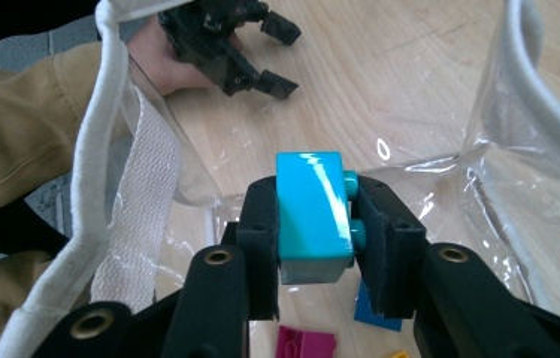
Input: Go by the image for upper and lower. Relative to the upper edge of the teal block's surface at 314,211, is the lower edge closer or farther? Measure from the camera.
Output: closer
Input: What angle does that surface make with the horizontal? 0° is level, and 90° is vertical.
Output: 13 degrees
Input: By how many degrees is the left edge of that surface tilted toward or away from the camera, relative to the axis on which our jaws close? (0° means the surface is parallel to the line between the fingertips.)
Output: 0 degrees
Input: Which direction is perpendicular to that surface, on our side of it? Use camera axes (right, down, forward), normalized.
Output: [-0.02, -0.53, -0.85]
